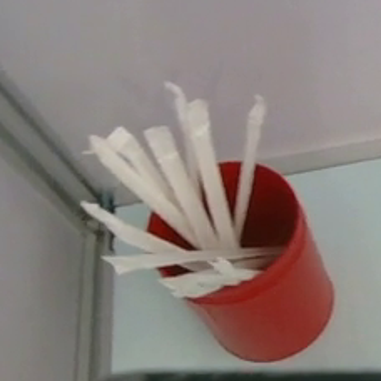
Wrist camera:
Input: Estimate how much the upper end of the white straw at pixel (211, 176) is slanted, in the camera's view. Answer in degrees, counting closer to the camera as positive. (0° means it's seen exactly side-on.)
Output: 28
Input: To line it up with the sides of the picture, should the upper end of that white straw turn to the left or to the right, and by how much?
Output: turn it 13 deg to the right
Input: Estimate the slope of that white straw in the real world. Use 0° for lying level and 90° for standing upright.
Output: 62 deg
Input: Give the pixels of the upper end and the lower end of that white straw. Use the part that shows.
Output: (193, 101) and (228, 249)
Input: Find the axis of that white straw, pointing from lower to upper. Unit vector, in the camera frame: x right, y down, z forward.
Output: x=-0.20, y=-0.86, z=-0.48
